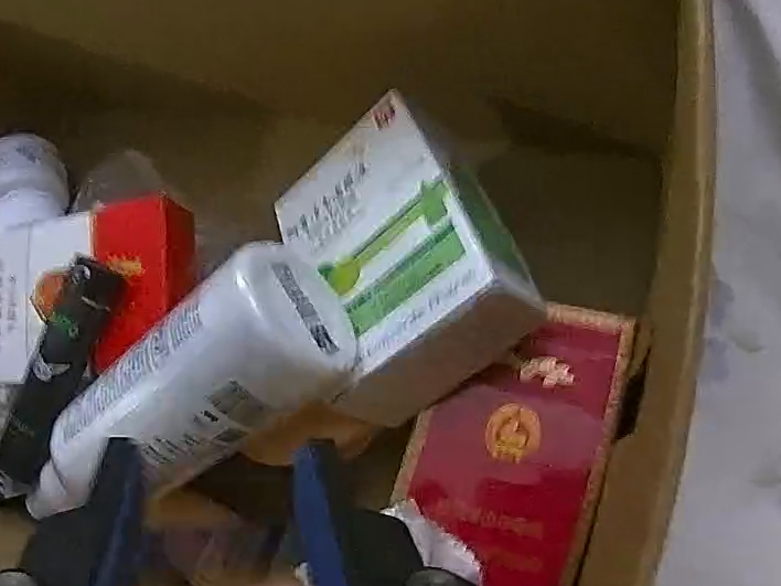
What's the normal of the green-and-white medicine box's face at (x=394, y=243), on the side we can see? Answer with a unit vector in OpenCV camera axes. (-0.61, -0.36, -0.70)
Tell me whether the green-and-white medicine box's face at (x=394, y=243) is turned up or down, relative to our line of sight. up
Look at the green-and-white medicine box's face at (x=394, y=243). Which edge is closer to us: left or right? right
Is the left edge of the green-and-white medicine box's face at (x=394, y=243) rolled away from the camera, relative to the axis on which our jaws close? yes
